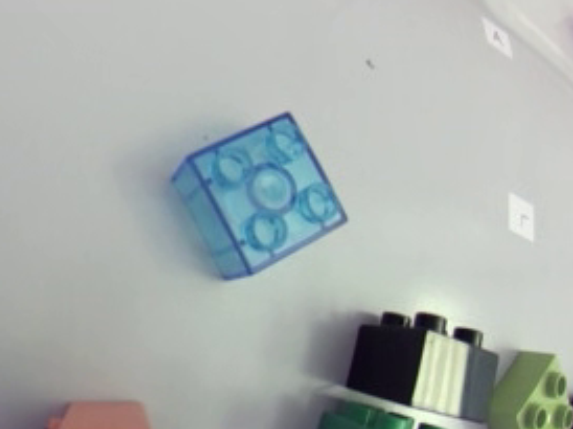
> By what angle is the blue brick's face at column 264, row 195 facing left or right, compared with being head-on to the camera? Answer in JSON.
{"direction": "right", "degrees": 22}
